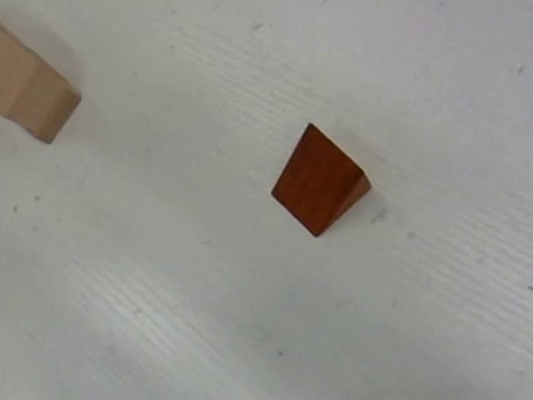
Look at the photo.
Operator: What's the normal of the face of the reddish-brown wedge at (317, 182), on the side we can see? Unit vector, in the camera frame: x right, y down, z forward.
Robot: x=-0.66, y=0.32, z=-0.68
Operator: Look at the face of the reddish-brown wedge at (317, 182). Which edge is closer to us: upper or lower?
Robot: Upper
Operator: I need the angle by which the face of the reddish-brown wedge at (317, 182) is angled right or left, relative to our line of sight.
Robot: 40 degrees left
